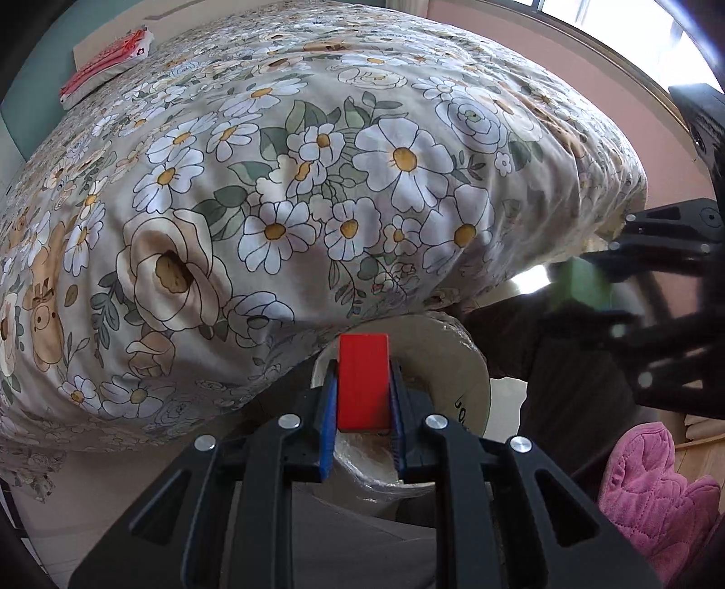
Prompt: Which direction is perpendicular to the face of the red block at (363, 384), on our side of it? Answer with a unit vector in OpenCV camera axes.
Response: [-0.01, -0.54, -0.84]

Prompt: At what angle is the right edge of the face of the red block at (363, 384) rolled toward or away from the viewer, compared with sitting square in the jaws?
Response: toward the viewer by 1 deg

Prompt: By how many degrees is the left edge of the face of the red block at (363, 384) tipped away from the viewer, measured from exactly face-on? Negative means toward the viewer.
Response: 1

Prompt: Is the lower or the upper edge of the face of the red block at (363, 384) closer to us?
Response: the lower edge

